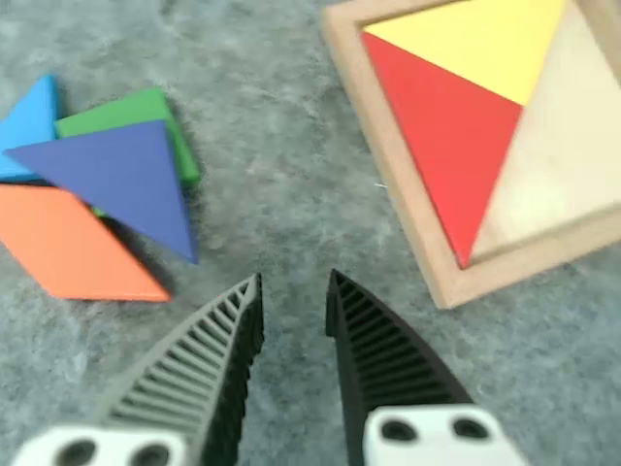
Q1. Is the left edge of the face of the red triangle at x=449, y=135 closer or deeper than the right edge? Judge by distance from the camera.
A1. closer

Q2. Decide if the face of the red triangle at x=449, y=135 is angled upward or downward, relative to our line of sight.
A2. up

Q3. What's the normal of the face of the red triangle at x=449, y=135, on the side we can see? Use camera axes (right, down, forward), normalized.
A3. (0.15, -0.23, -0.96)

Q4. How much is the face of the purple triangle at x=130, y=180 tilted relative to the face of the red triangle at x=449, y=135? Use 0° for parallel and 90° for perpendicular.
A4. 1°

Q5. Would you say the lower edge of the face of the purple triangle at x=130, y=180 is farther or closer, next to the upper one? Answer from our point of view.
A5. closer

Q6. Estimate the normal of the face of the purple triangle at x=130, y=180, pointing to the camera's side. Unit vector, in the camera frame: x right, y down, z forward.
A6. (0.15, -0.22, -0.96)

